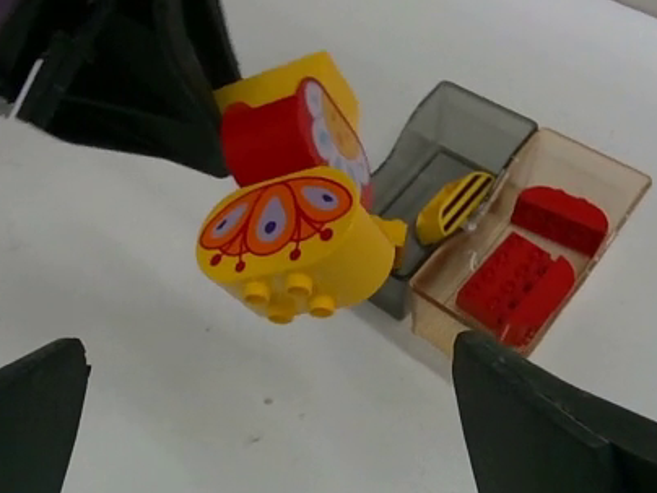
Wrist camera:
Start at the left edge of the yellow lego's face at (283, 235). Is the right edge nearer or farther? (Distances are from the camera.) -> Nearer
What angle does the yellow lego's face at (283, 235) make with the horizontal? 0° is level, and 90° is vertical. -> 23°
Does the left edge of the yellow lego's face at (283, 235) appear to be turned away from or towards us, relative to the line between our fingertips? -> Away from us
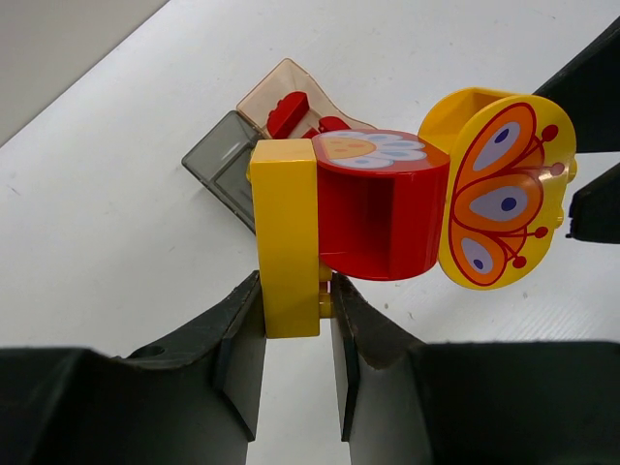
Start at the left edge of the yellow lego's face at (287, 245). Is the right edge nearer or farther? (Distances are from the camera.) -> Nearer
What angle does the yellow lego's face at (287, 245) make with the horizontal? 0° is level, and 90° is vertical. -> 35°
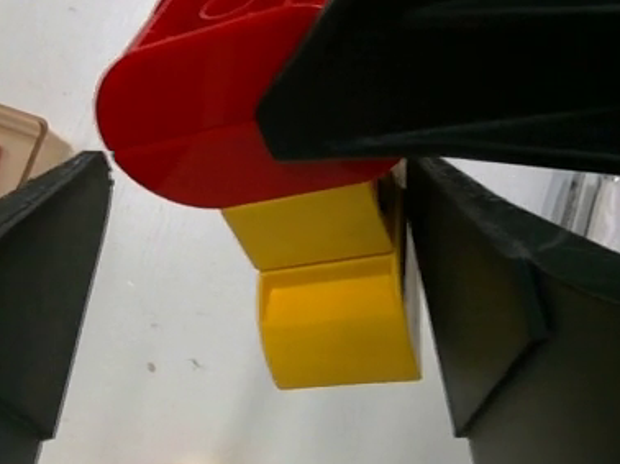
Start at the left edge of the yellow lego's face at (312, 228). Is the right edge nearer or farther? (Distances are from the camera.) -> Nearer
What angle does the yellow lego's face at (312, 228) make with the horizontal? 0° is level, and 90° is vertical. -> 47°
